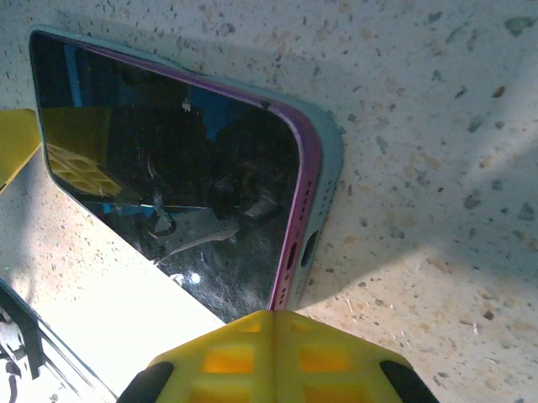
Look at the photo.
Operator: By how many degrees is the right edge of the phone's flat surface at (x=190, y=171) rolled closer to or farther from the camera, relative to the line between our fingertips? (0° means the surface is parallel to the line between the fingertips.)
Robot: 35° closer
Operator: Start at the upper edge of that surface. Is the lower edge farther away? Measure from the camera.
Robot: yes
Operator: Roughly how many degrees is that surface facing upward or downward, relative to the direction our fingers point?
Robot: 8° up
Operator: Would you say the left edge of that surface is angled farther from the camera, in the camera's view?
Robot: yes
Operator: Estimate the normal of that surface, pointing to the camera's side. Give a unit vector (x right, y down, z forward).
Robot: [-0.58, 0.25, -0.77]
